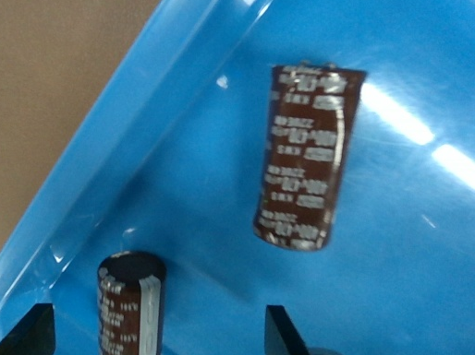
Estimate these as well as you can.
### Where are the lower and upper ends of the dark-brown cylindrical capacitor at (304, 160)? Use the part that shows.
(290, 248) and (317, 66)

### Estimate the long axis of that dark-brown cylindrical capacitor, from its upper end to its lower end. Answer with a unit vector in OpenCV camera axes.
(-0.07, 0.94, 0.34)

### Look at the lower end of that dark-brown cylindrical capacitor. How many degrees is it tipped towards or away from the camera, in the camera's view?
17° away

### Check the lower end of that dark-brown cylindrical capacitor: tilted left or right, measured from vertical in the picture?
left

